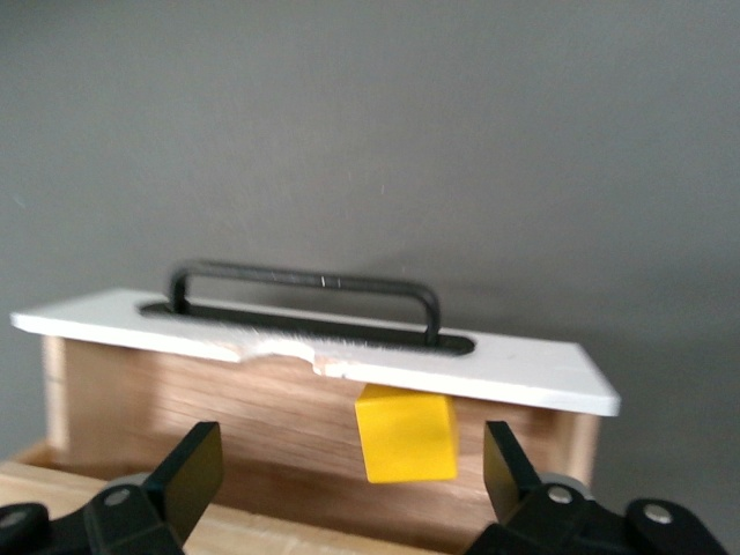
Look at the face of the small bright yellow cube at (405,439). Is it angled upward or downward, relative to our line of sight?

down

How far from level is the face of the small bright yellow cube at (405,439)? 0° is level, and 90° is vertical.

1°

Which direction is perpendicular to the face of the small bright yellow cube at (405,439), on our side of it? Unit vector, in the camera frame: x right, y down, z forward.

(-0.18, 0.18, -0.97)

